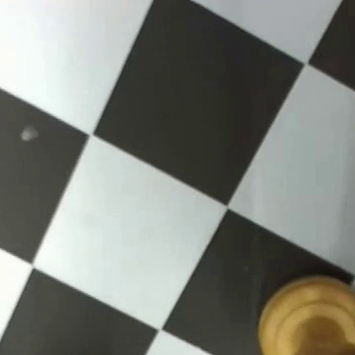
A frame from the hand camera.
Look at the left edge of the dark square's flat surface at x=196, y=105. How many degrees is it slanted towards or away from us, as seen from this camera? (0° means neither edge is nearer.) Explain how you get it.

Normal (right, down, forward): [-0.13, 0.17, -0.98]
Result: away by 6 degrees

